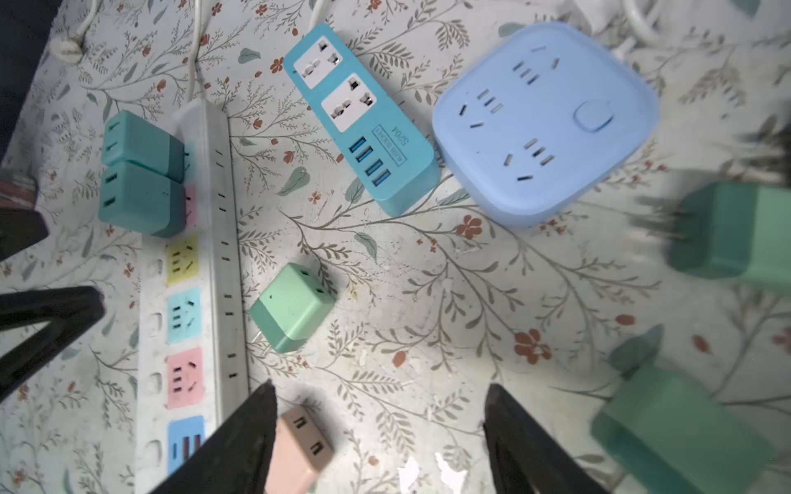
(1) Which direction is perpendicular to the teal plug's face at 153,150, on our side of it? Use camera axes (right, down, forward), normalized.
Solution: (0.93, -0.29, -0.21)
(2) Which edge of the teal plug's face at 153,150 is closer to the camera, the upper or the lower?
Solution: The lower edge.
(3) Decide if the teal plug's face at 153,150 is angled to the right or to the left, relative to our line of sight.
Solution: To the right.
